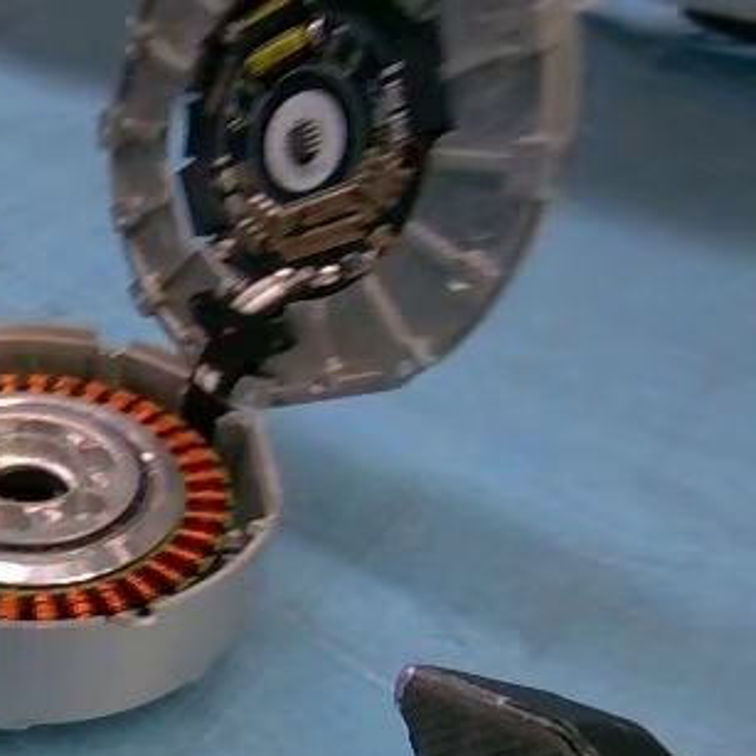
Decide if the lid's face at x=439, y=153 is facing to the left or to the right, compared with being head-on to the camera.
Left.
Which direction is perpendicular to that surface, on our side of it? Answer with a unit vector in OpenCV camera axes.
x=-0.56, y=0.12, z=-0.82
